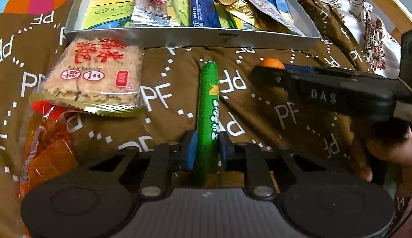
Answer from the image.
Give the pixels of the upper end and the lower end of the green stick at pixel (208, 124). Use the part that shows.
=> (209, 60) and (207, 186)
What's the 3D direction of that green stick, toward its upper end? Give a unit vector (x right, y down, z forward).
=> x=0.02, y=-0.87, z=0.49
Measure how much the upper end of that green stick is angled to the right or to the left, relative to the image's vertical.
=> right by 1°
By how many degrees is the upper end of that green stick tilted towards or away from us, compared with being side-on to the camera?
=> away by 31°
